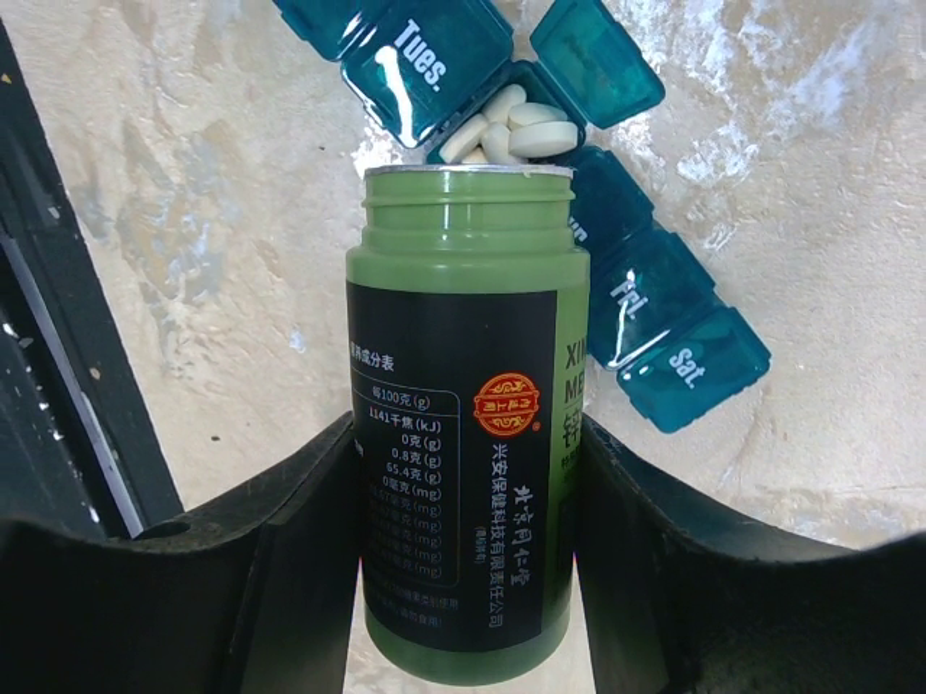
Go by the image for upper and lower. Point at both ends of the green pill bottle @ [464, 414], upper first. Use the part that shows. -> [456, 166] and [472, 684]
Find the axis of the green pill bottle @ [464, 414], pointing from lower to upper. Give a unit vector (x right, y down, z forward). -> [-0.03, -0.98, -0.18]
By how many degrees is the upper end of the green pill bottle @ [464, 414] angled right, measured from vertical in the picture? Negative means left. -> -2
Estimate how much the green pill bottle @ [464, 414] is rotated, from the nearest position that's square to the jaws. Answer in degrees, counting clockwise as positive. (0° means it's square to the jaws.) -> -2
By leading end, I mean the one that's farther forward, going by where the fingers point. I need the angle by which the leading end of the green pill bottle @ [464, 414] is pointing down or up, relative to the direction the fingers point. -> up by 51 deg
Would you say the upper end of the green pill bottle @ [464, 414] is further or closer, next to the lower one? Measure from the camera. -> closer
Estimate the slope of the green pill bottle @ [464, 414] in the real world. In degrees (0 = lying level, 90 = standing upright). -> 14 deg
